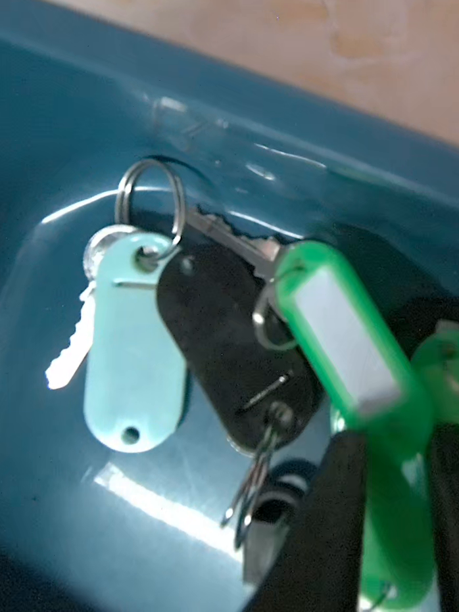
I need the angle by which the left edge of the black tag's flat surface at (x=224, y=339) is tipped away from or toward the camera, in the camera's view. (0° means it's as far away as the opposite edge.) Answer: away from the camera by 24 degrees
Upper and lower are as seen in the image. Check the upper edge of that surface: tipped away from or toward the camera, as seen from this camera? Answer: toward the camera
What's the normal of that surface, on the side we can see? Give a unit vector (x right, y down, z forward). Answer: x=-0.39, y=0.08, z=-0.92
